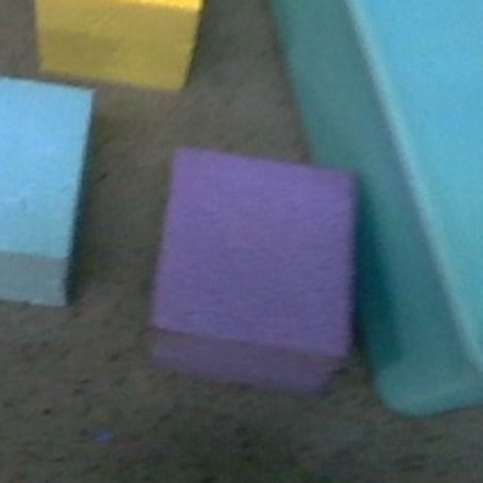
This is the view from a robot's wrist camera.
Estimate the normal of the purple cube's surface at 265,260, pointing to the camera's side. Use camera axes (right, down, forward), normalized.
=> x=0.12, y=-0.31, z=-0.94
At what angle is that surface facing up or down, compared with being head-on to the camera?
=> Up by 17 deg.
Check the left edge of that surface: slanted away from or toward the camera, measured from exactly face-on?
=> Toward.
